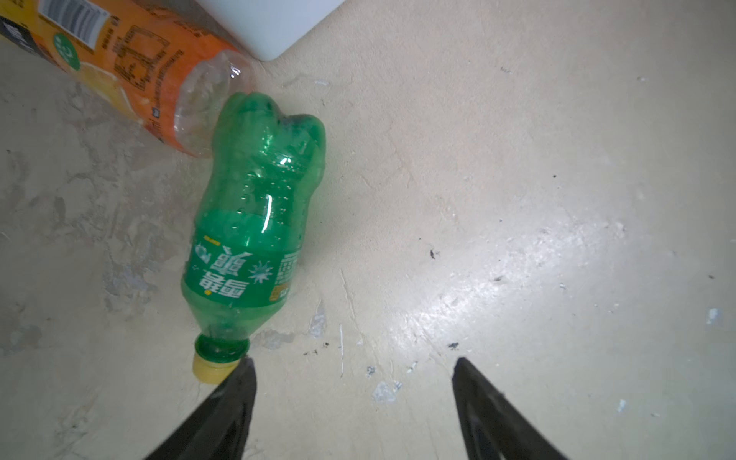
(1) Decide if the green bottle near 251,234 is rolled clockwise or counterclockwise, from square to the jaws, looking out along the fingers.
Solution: clockwise
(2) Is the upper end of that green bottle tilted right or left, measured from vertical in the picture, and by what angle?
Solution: 15 degrees right
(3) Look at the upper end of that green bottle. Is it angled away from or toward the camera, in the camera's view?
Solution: toward
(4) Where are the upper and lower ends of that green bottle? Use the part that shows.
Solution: 285,104 and 212,383
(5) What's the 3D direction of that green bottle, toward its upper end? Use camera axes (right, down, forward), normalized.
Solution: (0.38, -0.88, -0.29)
